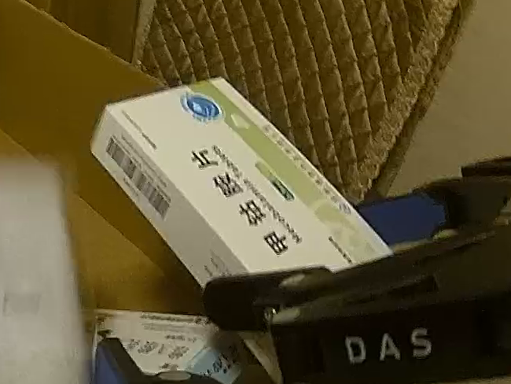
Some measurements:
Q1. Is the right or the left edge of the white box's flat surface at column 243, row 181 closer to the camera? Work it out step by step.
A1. Normal (right, down, forward): (0.41, -0.65, -0.64)
Result: the left edge

